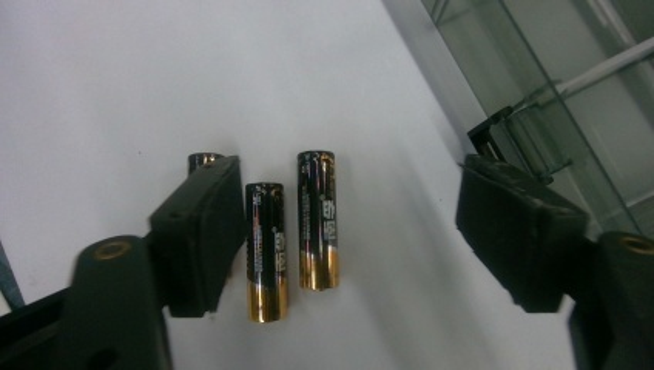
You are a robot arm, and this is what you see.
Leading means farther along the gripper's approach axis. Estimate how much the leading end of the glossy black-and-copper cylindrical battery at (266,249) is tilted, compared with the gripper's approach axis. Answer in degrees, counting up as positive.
67
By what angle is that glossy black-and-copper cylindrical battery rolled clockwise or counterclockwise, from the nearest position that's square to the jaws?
counterclockwise by 3 degrees
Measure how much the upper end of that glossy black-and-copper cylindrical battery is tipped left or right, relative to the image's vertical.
left by 1 degree
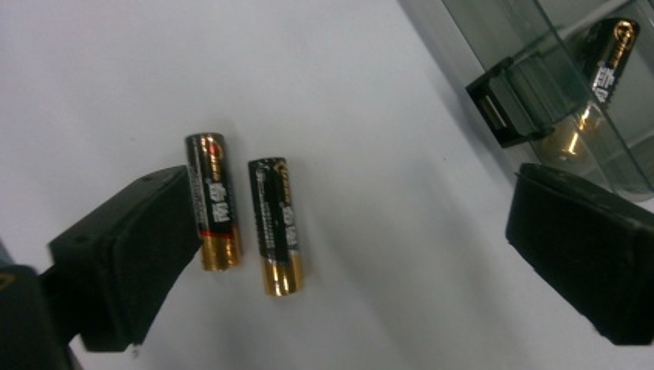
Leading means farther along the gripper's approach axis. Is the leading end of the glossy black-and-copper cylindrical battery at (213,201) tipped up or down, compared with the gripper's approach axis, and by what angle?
up by 71 degrees
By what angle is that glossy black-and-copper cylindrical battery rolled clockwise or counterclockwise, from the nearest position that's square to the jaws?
counterclockwise by 11 degrees
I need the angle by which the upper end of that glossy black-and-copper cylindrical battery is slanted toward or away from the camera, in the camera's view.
away by 2 degrees
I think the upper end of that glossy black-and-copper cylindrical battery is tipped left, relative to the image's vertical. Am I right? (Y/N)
Y
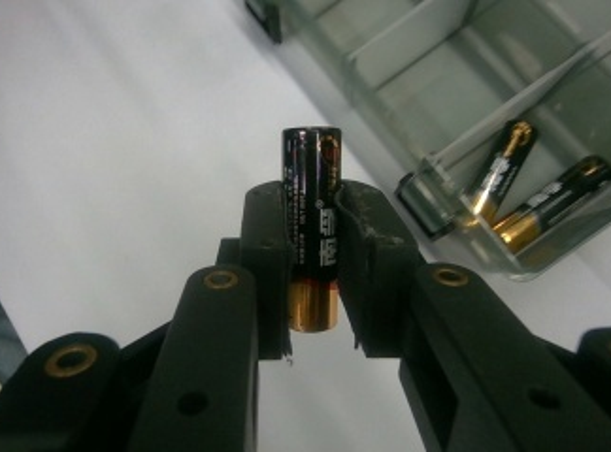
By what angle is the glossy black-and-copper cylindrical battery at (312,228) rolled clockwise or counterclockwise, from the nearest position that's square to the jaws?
counterclockwise by 2 degrees
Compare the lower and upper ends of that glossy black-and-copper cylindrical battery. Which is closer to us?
upper
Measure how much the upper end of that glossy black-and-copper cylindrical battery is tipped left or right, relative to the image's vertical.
left by 1 degree
